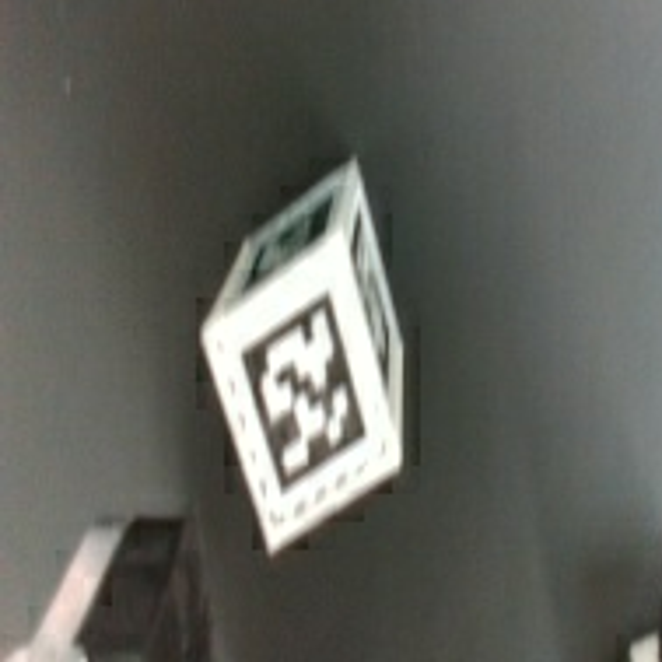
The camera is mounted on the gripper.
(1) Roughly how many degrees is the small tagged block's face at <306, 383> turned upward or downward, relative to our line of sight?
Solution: down by 26°
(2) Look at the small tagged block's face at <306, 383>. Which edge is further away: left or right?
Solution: left
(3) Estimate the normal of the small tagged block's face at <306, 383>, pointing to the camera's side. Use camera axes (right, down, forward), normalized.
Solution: x=-0.11, y=0.39, z=-0.91
